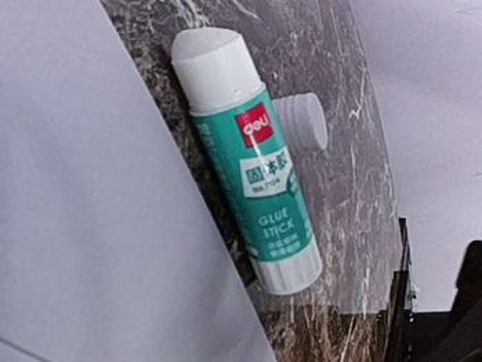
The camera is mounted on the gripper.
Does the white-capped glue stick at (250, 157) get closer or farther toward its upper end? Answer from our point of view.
closer
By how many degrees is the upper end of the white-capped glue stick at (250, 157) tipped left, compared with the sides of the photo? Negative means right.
20
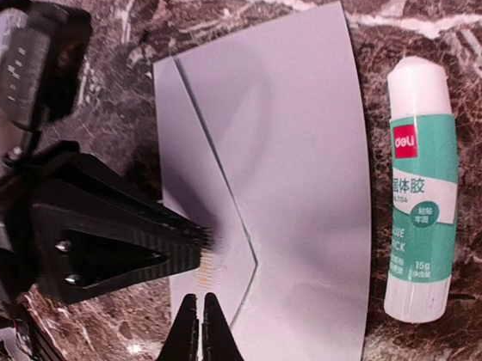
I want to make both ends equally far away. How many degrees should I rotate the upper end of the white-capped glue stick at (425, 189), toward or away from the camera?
turn it away from the camera by 5 deg
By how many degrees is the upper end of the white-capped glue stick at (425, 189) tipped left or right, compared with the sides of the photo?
0 deg
